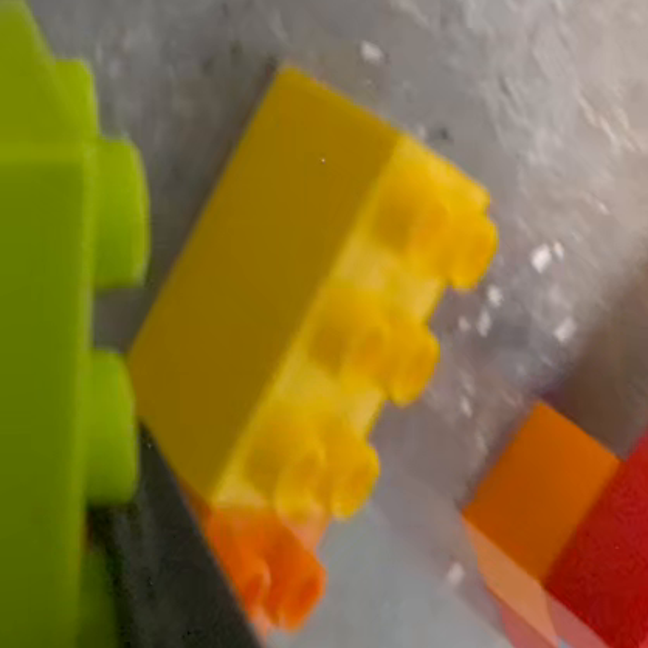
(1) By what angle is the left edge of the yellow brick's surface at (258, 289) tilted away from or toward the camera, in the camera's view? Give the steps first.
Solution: Normal (right, down, forward): (-0.37, -0.11, -0.92)
Result: away by 25°
